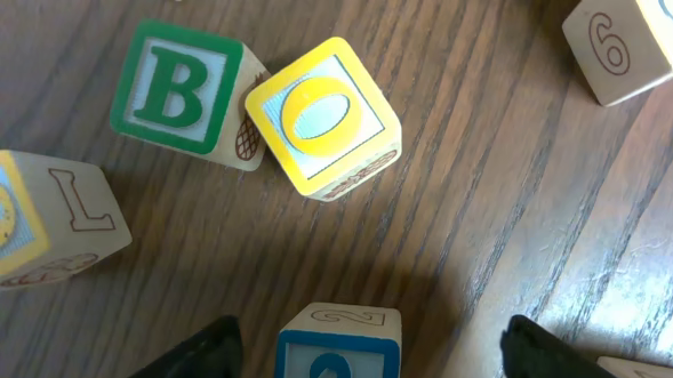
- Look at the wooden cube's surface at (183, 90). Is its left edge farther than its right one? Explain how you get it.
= Normal (right, down, forward): (-0.17, -0.09, -0.98)
Result: Yes
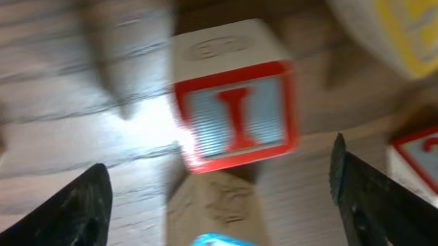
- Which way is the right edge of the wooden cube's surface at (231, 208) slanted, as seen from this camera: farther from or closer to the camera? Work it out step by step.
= Normal (right, down, forward): (0.54, -0.71, -0.46)
Result: Farther
